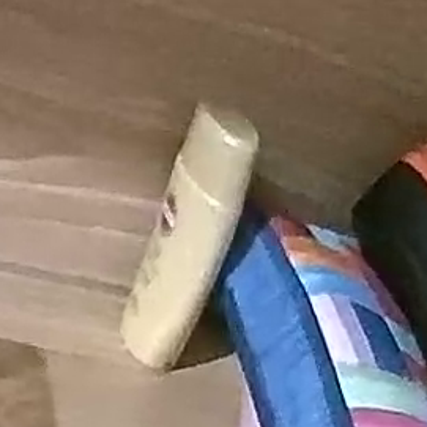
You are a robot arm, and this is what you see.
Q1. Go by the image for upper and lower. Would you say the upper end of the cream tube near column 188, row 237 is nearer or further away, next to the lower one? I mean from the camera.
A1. nearer

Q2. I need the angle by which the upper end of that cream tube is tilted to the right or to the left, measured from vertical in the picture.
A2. 19 deg right

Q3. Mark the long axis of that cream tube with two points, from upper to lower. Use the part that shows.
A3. column 228, row 110 and column 140, row 362

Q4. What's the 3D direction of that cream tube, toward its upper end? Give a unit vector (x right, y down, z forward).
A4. x=0.34, y=-0.85, z=-0.39

